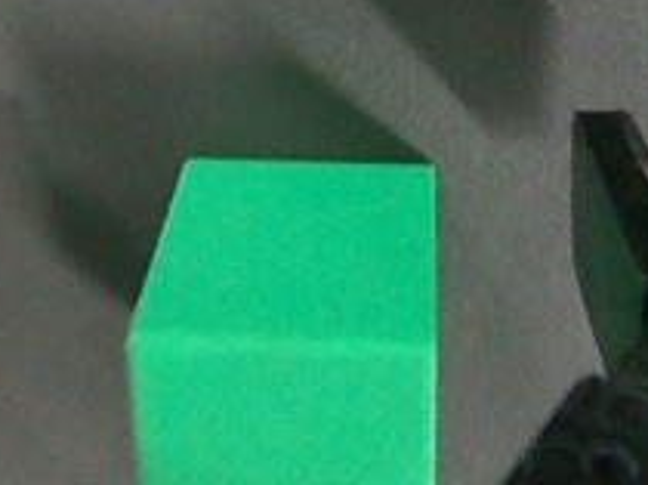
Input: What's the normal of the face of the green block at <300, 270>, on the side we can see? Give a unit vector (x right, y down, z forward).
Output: x=-0.01, y=-0.82, z=-0.57
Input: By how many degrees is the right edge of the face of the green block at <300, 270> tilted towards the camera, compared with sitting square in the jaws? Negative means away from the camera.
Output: -1
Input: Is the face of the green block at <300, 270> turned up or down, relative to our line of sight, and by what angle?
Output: up by 54 degrees
